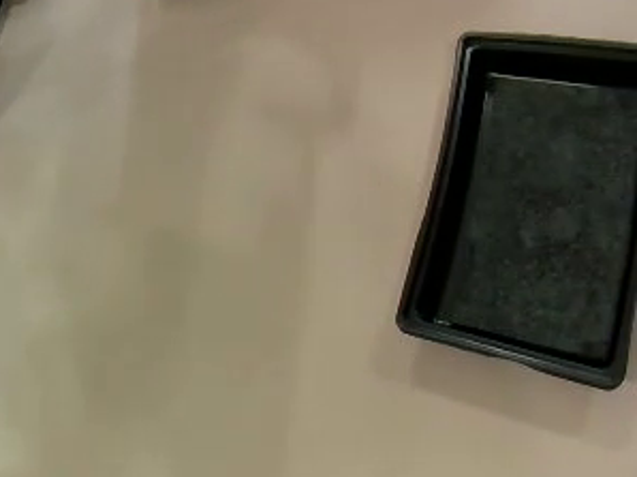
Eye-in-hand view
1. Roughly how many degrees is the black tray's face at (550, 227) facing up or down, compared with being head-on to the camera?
Up by 21°
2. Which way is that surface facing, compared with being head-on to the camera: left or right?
Left
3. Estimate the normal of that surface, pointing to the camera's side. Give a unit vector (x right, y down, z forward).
(-0.43, -0.33, -0.84)
